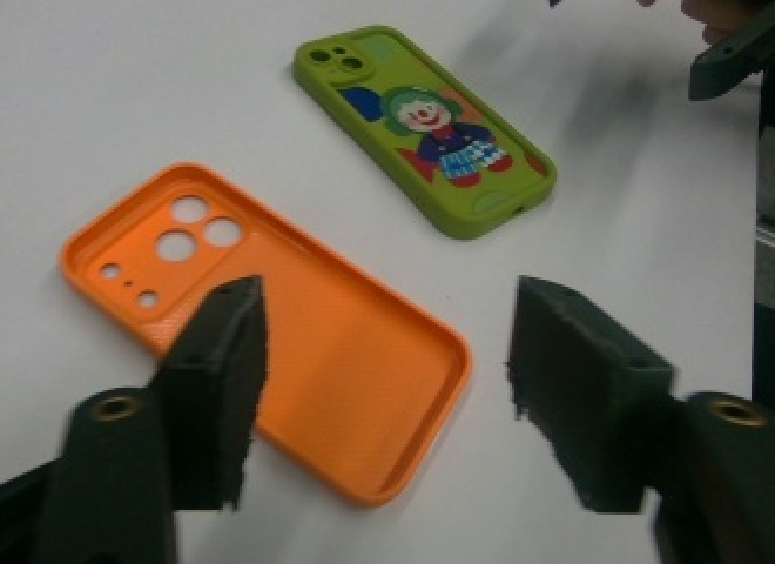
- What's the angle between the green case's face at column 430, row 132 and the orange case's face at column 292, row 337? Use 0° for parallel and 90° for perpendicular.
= 1 degree.
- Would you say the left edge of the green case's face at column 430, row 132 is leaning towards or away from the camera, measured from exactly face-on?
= Towards.
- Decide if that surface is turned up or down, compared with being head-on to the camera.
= Up.
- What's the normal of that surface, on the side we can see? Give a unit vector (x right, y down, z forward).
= (0.21, -0.56, -0.80)
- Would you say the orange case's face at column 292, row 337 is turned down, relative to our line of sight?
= No.
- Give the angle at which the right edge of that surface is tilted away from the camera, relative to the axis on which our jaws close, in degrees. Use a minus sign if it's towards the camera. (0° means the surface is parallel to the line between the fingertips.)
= 8
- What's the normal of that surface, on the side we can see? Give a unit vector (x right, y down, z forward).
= (0.21, -0.54, -0.81)
